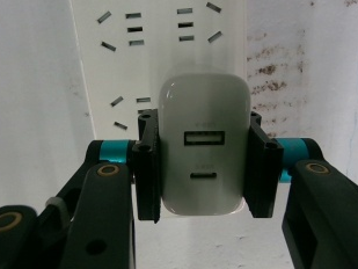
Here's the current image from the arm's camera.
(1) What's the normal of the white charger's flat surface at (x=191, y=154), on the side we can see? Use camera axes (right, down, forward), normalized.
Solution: [0.02, 0.27, -0.96]
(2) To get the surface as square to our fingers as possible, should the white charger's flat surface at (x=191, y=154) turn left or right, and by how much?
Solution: turn it right by 1 deg
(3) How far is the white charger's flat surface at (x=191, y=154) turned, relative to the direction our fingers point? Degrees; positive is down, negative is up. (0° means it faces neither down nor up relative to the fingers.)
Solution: -4
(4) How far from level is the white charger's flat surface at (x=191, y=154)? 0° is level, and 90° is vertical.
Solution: 4 deg
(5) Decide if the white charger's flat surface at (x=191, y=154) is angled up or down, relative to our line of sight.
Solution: down
